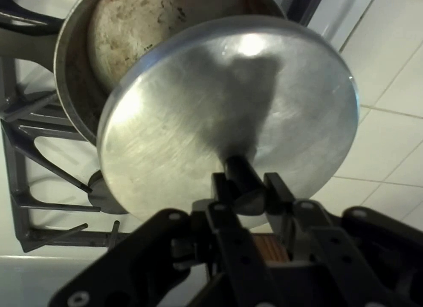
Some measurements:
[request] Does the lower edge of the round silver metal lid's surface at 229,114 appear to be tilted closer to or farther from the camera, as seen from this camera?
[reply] Farther
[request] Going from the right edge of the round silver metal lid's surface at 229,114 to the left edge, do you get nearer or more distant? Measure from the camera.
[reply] Nearer
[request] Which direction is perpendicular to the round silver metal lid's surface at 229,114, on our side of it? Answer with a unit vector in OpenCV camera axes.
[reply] [0.18, 0.59, -0.79]
